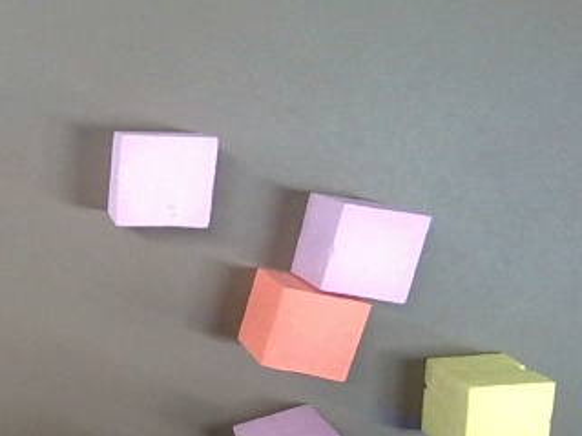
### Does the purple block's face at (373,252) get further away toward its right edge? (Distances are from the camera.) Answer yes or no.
Yes

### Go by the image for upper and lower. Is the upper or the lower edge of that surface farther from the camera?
Lower

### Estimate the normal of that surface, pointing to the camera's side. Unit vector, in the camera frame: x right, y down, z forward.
x=0.33, y=0.17, z=-0.93

